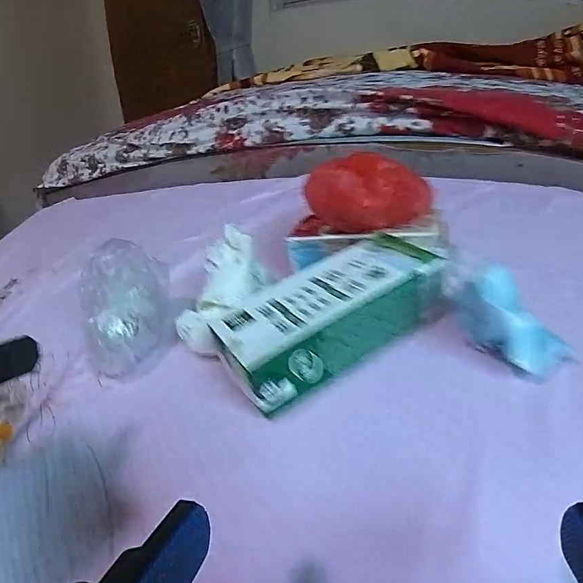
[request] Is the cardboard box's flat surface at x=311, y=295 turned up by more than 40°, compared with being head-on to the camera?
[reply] Yes
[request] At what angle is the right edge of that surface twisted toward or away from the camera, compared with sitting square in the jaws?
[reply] Toward by 6°
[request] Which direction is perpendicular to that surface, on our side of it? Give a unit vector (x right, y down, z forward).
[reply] x=-0.23, y=-0.82, z=-0.52
